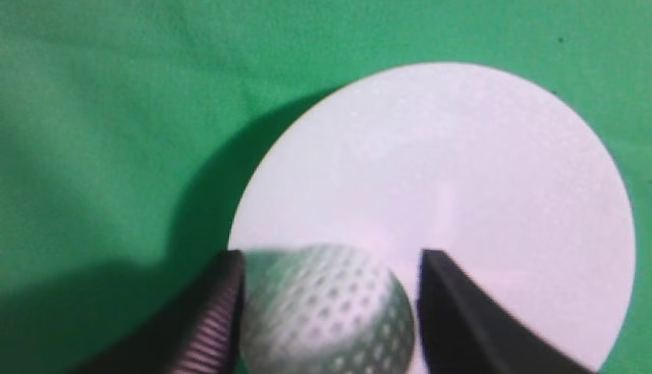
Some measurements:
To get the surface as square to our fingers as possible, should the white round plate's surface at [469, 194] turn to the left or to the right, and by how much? Turn it 1° to the left.
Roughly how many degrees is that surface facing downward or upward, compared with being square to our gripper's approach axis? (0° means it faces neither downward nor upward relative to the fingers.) 15° upward.
